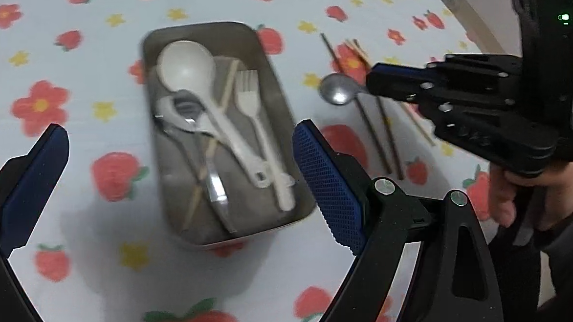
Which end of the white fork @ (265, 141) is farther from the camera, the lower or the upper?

the upper end

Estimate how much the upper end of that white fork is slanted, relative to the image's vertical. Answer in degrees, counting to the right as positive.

-22

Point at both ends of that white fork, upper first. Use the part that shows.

(236, 72) and (291, 210)

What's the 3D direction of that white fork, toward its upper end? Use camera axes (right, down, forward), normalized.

x=-0.38, y=-0.89, z=0.26

